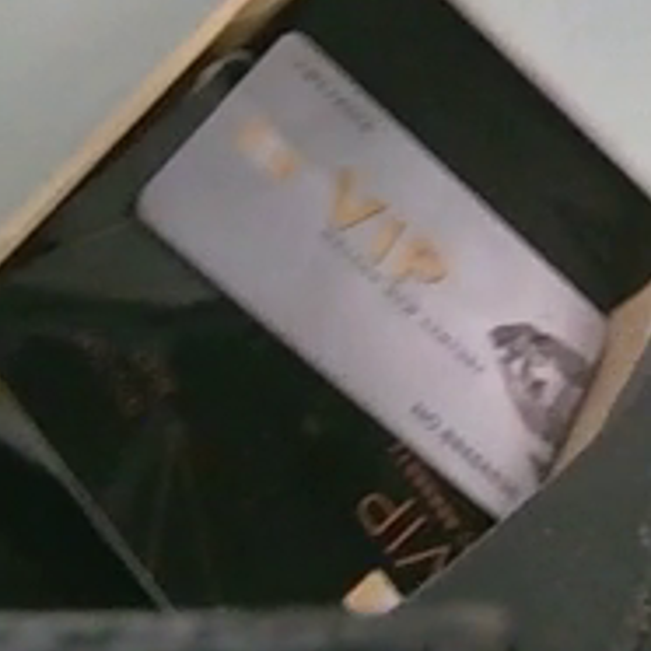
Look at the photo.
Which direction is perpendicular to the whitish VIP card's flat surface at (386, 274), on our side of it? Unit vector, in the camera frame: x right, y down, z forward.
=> x=0.52, y=-0.36, z=-0.77
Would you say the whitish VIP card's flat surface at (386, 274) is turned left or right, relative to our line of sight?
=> right
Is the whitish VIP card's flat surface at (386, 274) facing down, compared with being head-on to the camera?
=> no
